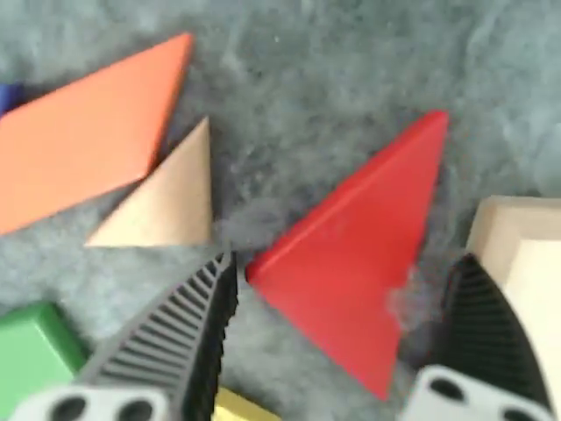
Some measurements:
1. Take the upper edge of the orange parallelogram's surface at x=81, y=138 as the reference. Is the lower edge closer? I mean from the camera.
No.
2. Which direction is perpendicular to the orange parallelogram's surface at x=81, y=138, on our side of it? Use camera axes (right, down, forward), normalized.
x=0.06, y=0.41, z=-0.91
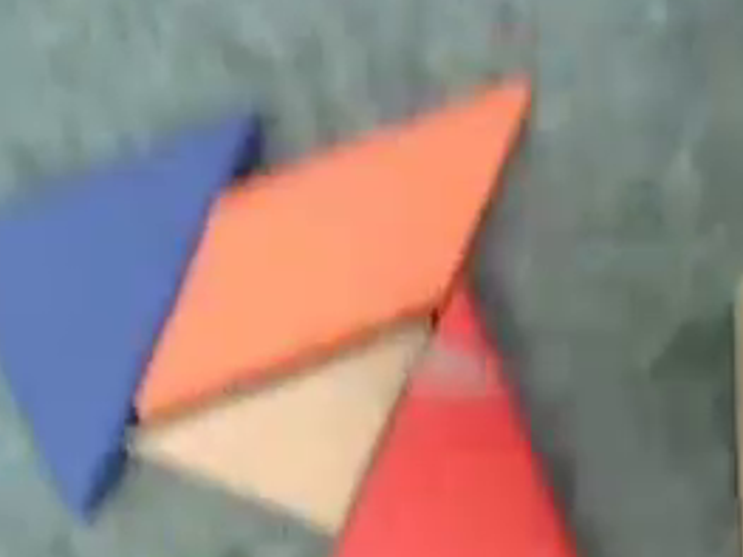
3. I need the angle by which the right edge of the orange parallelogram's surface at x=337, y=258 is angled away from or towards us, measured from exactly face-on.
Towards by 6°.
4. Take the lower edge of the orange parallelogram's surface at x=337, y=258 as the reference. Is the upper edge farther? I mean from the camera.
Yes.
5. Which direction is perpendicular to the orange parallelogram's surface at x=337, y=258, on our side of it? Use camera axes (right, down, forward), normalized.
x=-0.07, y=-0.13, z=-0.99
